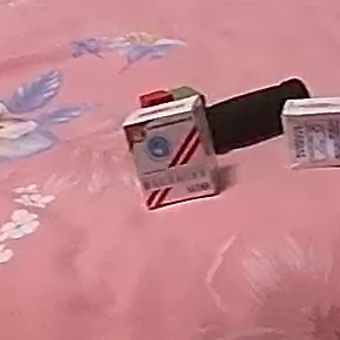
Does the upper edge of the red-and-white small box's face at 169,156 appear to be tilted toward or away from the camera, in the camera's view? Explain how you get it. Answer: Normal (right, down, forward): (-0.11, 0.31, -0.94)
Result: Toward
